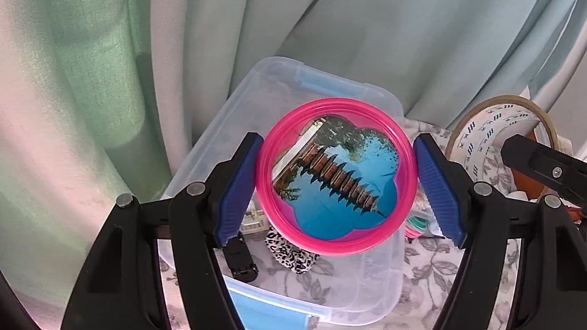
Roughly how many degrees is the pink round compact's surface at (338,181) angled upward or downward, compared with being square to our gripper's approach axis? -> 41° upward
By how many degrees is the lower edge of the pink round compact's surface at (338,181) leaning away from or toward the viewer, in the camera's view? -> 1° toward the viewer
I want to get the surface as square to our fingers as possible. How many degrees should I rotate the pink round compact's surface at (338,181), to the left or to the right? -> turn it 4° to the left
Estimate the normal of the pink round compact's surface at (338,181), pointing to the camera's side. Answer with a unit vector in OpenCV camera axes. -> (-0.11, -0.08, -0.99)
